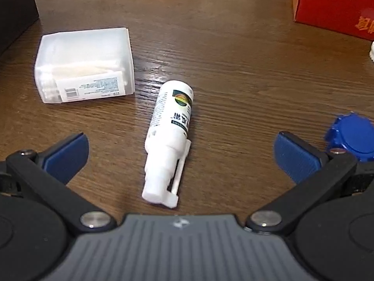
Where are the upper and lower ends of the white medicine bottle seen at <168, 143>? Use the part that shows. <177, 80> and <159, 206>
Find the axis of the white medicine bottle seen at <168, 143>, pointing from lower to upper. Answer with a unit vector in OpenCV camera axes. (0.10, -0.91, 0.40)
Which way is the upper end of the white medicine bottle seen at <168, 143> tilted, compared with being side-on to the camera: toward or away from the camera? away from the camera
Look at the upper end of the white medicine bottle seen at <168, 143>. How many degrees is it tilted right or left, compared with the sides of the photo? 8° right
